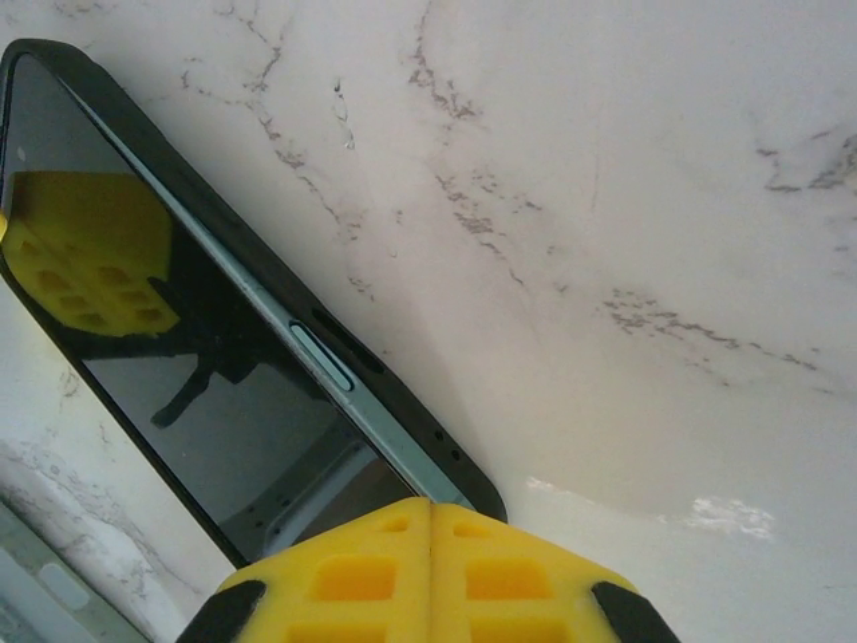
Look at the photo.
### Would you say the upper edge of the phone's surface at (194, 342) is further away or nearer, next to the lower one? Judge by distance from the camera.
nearer

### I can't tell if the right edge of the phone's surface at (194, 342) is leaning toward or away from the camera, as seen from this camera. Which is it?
toward

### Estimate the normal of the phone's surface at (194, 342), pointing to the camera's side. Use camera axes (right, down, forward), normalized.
(-0.49, 0.33, -0.81)

